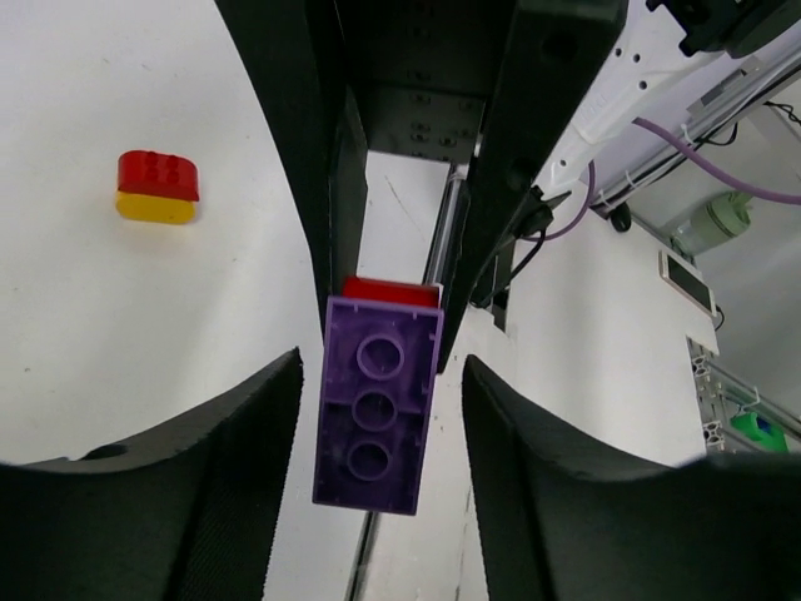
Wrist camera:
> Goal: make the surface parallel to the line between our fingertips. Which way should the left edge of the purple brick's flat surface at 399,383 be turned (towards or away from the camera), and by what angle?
turn it 1° towards the camera
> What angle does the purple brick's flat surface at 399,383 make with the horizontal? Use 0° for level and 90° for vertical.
51°
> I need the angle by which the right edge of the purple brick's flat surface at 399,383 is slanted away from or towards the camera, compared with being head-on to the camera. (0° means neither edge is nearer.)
2° towards the camera
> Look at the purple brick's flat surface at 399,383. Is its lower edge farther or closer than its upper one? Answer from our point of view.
farther
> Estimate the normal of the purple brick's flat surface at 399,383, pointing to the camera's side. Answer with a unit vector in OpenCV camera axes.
(-0.03, 0.19, -0.98)
